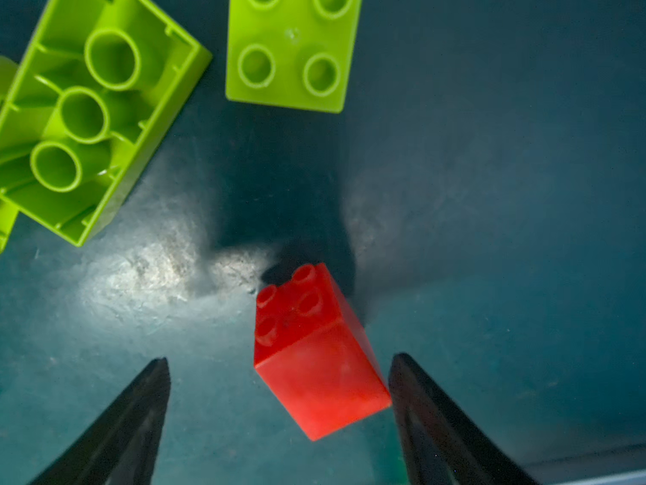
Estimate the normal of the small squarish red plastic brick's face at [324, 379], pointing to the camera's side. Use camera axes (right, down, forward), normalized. [0.17, 0.40, -0.90]
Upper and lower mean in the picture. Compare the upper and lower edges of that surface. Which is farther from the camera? the lower edge
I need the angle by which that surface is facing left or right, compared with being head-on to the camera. right by 12°
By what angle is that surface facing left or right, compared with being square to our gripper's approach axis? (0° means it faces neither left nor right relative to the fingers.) 0°
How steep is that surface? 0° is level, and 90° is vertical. 3°
